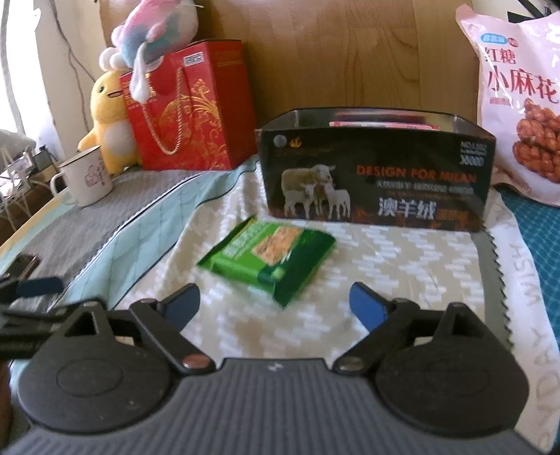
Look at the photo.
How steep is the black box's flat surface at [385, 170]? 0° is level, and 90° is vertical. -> 86°
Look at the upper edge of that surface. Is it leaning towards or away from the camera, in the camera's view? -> Towards
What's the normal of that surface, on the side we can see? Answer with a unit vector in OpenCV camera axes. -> (-0.32, 0.54, -0.78)
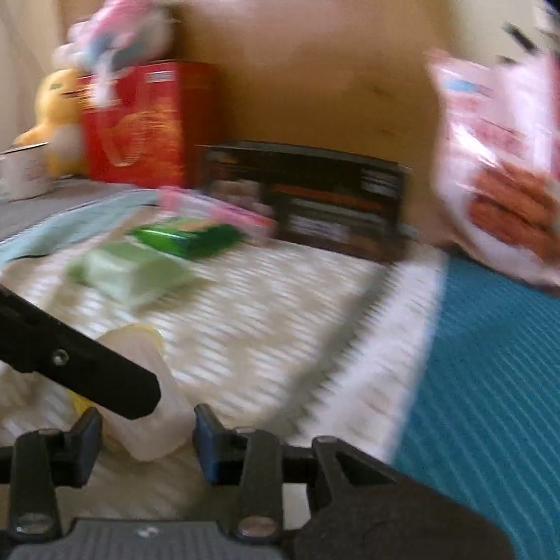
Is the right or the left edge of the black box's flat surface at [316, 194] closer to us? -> The right edge
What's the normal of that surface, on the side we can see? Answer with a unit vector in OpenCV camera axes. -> (-0.35, 0.32, -0.88)
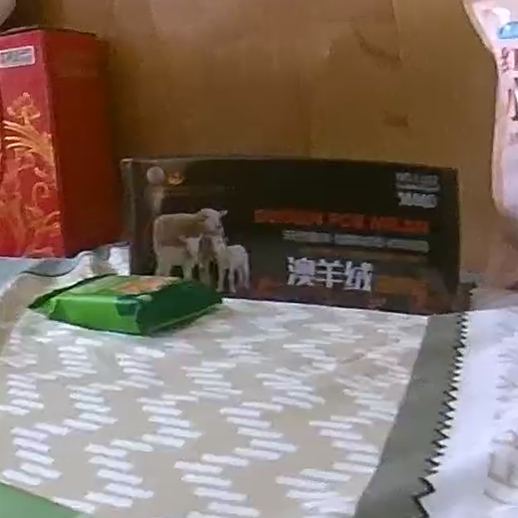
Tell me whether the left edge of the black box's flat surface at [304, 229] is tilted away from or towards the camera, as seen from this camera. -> Away
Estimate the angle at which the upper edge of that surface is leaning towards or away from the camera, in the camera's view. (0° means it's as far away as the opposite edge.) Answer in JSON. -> {"direction": "towards", "degrees": 6}
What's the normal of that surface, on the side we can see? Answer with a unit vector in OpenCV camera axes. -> (-0.21, 0.14, -0.97)
